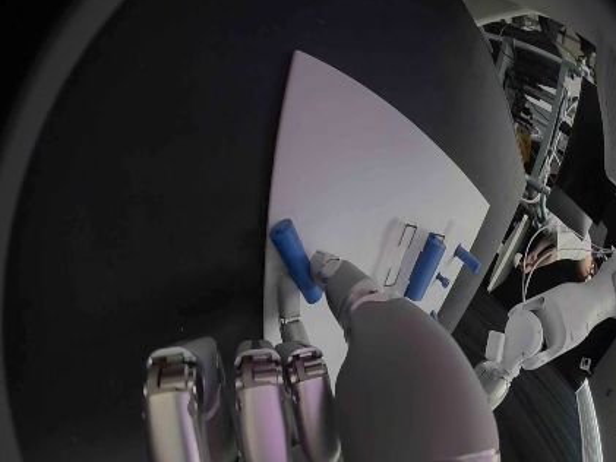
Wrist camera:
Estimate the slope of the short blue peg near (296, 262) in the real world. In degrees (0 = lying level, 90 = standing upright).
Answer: 3 degrees.
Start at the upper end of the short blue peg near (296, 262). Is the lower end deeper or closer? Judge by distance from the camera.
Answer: Deeper.
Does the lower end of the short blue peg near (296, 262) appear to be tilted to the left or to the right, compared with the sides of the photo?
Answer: To the right.
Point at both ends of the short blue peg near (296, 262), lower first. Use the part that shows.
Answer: (315, 303) and (278, 221)
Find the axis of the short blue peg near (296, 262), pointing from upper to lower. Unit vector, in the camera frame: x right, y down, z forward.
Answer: [0.36, 0.78, 0.52]
